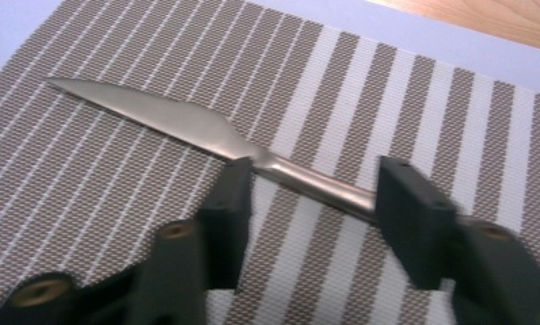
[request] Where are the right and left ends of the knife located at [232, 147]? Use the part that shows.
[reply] [379, 213] and [52, 66]
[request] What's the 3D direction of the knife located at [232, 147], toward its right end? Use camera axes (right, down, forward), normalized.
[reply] x=0.90, y=0.41, z=-0.17
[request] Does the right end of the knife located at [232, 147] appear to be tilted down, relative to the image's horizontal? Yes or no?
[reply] yes
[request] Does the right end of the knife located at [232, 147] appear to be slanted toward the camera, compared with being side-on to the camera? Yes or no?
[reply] yes
